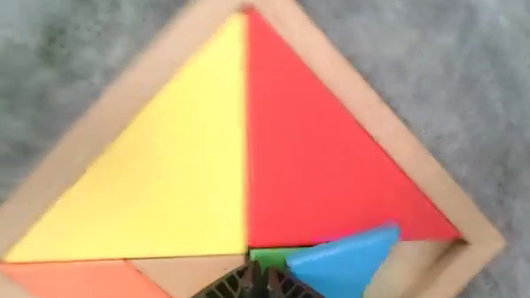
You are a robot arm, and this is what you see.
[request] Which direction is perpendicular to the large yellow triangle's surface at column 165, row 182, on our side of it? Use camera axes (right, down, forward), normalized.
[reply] (0.06, 0.02, -1.00)
